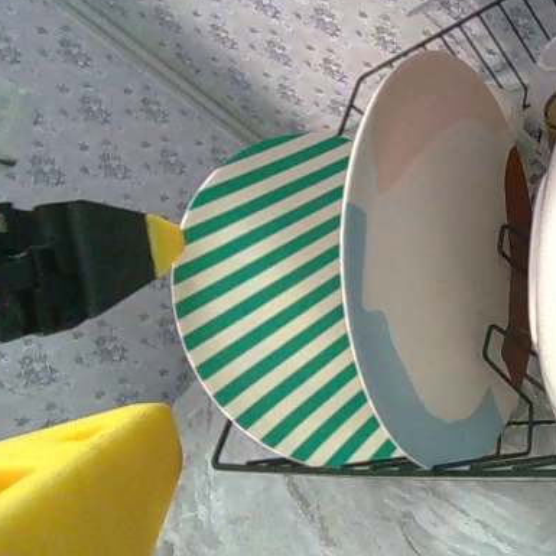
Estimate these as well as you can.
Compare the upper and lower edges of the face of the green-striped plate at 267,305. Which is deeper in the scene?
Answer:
upper
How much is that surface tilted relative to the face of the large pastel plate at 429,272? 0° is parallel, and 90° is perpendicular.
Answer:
30 deg
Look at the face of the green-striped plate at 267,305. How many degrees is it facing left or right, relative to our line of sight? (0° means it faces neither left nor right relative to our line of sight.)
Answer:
right by 18 deg
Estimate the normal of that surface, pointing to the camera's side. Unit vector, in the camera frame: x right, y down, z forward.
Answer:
x=0.32, y=-0.24, z=-0.91
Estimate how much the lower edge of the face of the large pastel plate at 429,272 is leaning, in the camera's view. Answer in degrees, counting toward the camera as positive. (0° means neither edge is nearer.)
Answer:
1
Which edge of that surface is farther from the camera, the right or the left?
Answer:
right
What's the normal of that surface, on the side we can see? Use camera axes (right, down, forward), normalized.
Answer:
x=0.71, y=0.00, z=-0.70
